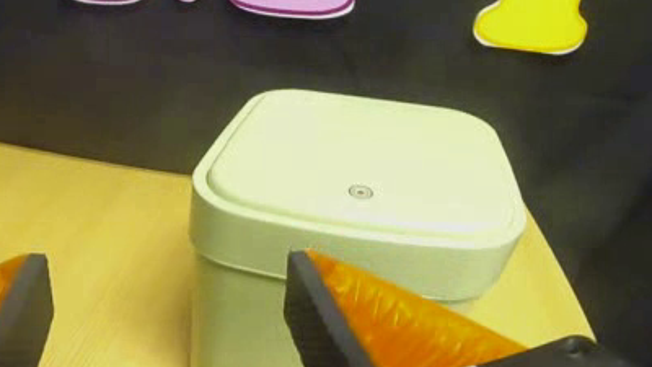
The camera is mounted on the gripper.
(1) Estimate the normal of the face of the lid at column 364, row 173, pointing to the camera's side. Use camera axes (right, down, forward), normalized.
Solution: x=0.12, y=-0.83, z=-0.54
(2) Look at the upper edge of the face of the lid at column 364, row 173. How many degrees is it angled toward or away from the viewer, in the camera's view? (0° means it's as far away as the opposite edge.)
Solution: Away by 59 degrees
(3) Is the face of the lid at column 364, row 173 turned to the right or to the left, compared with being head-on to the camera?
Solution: Right
